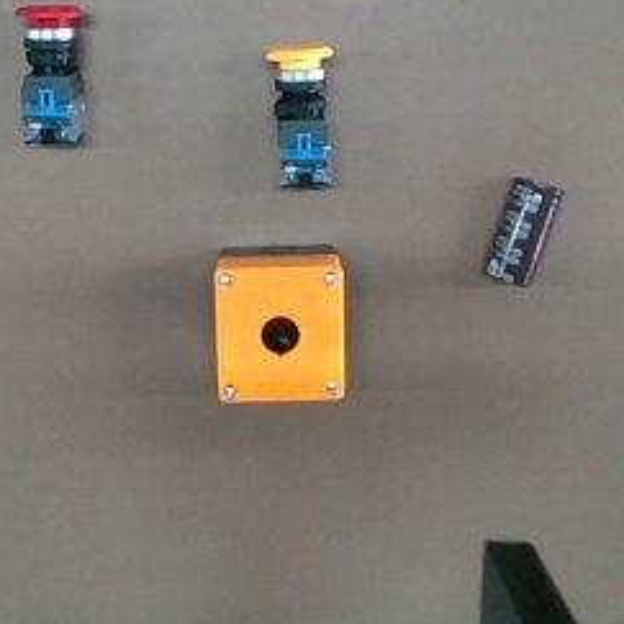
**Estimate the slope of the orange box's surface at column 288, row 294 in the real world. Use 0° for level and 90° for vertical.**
2°.

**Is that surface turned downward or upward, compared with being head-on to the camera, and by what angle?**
Downward by 13°.

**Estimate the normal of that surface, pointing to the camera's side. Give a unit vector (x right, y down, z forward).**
x=0.02, y=0.25, z=-0.97

